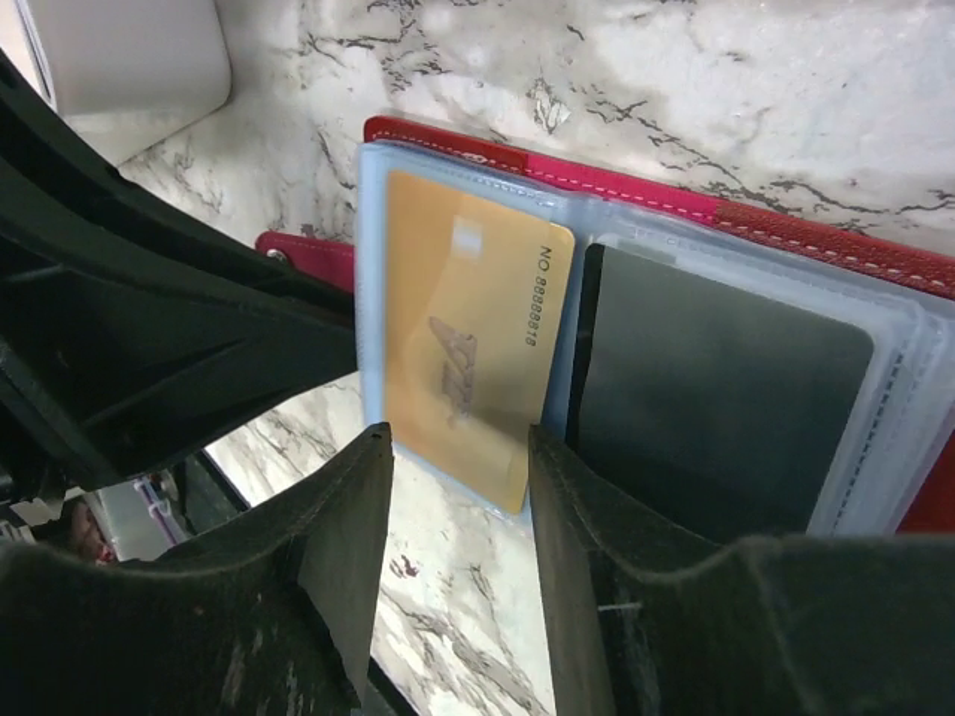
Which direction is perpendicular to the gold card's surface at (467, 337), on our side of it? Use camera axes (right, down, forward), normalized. [-0.65, 0.34, -0.68]
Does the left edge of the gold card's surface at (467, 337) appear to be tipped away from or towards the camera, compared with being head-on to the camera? Away from the camera
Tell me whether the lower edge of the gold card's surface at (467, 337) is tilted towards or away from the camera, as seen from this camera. Away from the camera
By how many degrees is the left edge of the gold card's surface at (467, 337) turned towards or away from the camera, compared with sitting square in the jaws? 40° away from the camera
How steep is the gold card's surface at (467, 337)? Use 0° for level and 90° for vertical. 4°
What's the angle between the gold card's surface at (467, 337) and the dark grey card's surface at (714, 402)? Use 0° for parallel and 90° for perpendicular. 7°
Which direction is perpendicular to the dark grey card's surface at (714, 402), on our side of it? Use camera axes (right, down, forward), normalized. [-0.72, 0.24, -0.65]
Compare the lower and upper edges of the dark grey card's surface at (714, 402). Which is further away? The lower edge
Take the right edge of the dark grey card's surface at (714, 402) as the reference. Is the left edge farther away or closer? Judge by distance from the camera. Farther away
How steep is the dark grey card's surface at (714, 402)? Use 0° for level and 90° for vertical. 4°
